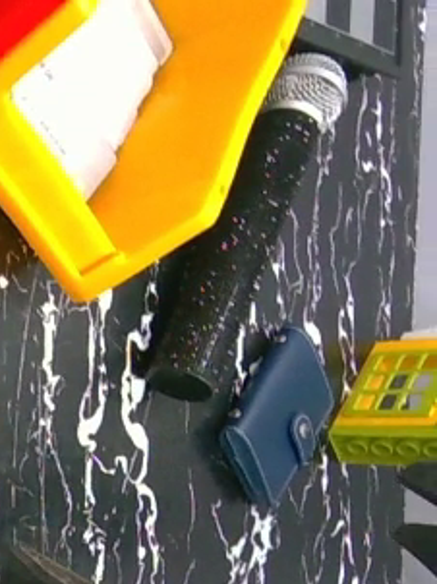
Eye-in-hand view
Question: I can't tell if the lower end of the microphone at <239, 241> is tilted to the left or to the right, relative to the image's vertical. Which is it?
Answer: left

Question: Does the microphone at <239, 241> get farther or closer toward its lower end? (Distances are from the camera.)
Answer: closer

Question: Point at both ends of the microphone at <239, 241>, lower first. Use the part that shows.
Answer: <172, 397> and <321, 55>

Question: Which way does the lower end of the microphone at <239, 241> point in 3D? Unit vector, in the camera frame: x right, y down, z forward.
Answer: [-0.28, 0.79, -0.55]

